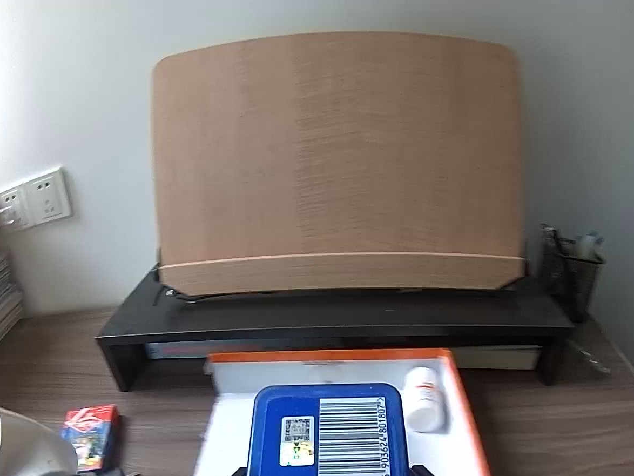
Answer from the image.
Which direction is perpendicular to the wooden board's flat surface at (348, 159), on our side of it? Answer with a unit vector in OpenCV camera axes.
(-0.08, 0.09, -0.99)
